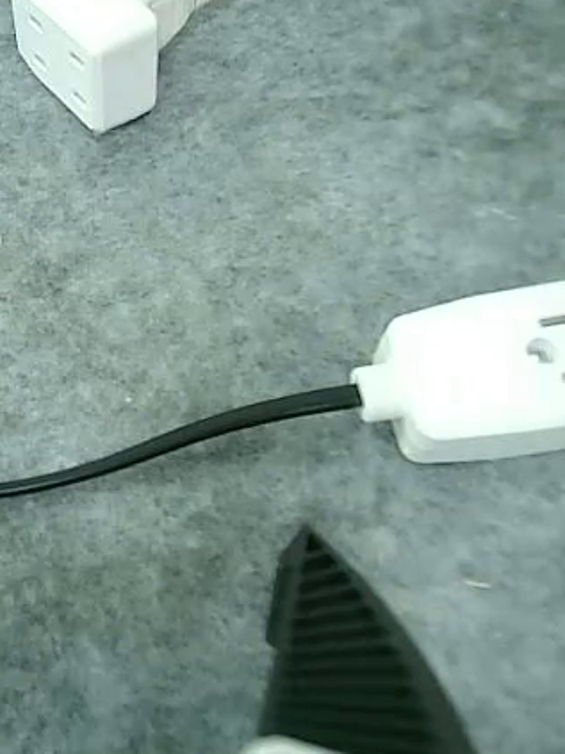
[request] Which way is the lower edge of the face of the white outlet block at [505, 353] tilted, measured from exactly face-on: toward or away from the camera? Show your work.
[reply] Normal (right, down, forward): x=0.15, y=-0.38, z=-0.91
Result: toward
